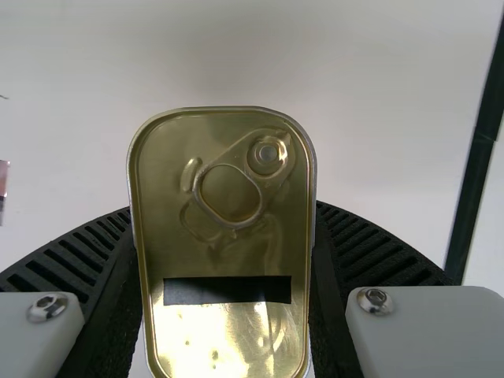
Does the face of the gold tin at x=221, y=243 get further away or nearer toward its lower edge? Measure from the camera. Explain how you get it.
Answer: Normal (right, down, forward): x=0.00, y=0.14, z=-0.99
Result: Further away.
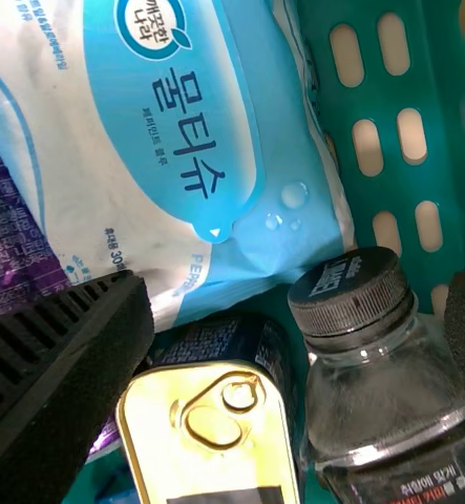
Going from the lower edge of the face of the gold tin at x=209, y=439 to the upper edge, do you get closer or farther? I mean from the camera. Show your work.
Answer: Normal (right, down, forward): x=-0.20, y=0.28, z=-0.94
Result: Closer.
